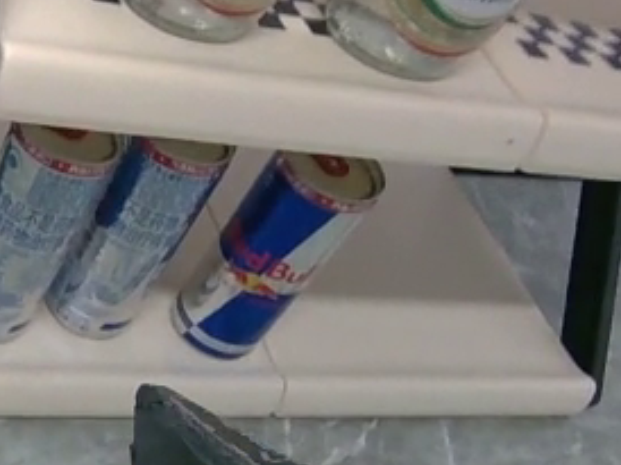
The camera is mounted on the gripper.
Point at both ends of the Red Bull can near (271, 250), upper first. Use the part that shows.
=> (348, 145) and (199, 349)
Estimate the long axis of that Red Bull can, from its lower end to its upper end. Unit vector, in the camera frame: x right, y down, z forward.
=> x=0.48, y=-0.68, z=-0.55
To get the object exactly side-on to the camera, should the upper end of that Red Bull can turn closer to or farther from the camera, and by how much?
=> Turn it farther from the camera by 36°.
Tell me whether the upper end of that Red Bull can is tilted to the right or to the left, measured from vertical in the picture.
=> To the right.
